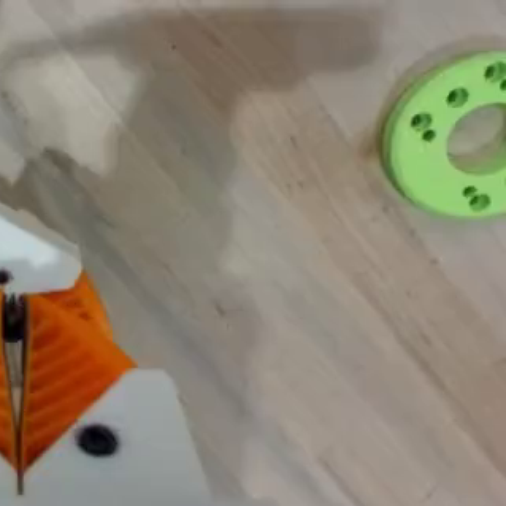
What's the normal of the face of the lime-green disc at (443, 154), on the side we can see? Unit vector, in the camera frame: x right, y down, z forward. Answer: (0.14, 0.31, -0.94)
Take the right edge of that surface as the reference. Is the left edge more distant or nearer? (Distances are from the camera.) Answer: nearer
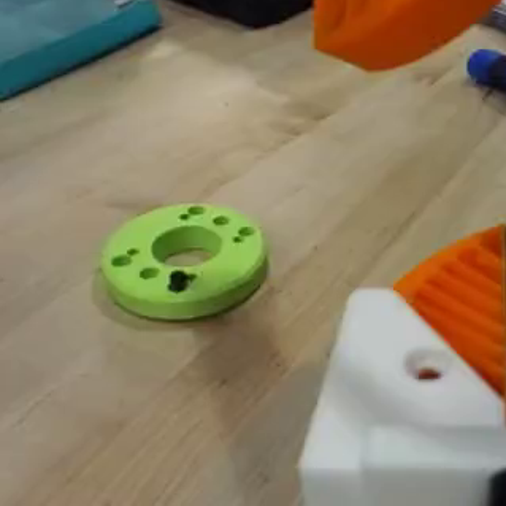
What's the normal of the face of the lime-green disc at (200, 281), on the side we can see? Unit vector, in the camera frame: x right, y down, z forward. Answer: (-0.06, -0.74, -0.67)
